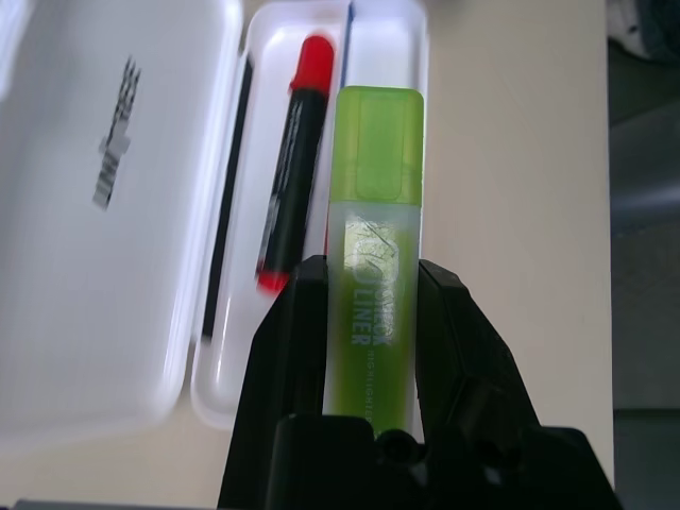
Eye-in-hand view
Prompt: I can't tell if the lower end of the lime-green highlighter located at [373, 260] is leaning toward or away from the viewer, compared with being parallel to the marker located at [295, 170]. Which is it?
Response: Away

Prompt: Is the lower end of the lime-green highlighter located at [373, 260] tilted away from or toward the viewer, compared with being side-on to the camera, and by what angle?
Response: Toward by 4°

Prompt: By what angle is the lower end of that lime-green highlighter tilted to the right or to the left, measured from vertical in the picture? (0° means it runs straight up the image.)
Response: Left by 2°

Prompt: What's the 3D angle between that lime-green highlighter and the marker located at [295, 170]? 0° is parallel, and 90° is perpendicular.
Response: 11°

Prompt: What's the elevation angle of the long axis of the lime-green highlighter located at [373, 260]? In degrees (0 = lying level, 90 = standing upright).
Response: 9°

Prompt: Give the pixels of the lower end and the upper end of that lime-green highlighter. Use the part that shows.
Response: [367, 434] and [378, 86]

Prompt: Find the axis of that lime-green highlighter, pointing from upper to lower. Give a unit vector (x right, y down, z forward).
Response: x=-0.04, y=1.00, z=-0.08

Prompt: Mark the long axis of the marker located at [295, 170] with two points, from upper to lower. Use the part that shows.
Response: [319, 35] and [274, 292]

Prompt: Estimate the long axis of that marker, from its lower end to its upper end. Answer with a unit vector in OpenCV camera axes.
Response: x=0.13, y=-0.96, z=0.23

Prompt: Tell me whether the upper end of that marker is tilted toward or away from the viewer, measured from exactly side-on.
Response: Away

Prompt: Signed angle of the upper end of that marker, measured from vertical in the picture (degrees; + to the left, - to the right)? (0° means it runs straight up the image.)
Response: -10

